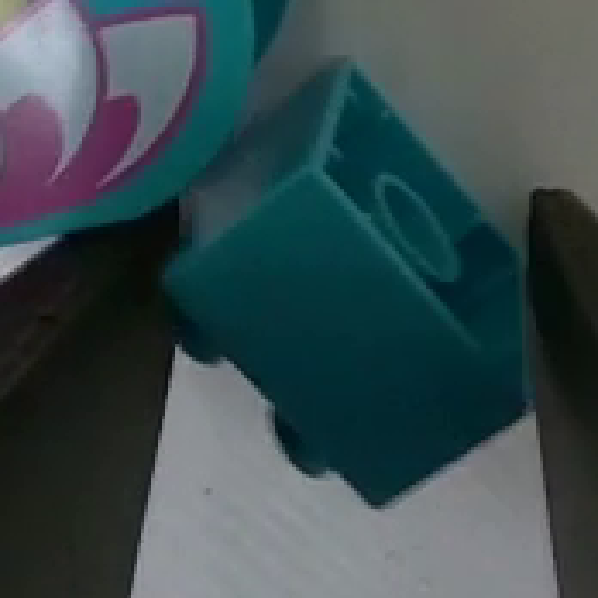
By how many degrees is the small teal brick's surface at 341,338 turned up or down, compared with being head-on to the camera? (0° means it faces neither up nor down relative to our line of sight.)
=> 30° down.
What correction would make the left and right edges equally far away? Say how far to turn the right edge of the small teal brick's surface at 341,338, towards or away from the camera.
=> Turn it 4° away from the camera.
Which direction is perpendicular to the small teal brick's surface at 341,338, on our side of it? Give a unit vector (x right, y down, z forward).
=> x=-0.09, y=0.47, z=-0.88
